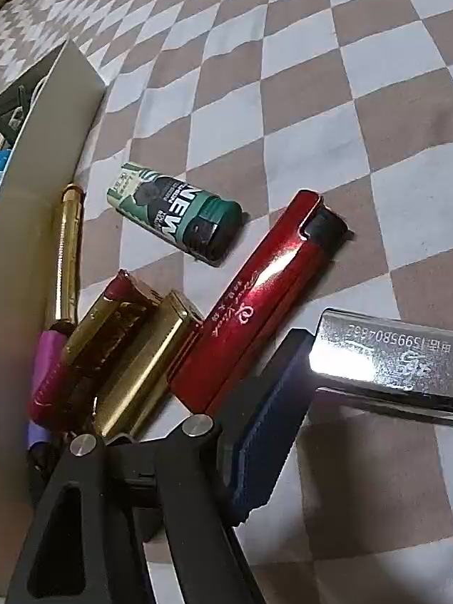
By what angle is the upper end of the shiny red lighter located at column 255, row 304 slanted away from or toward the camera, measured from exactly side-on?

5 deg toward

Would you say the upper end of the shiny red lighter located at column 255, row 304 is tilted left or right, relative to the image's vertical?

right

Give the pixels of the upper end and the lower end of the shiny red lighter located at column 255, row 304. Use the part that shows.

column 331, row 205 and column 185, row 406

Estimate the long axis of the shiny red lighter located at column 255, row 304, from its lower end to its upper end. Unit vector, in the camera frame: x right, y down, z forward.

x=0.60, y=-0.79, z=-0.12

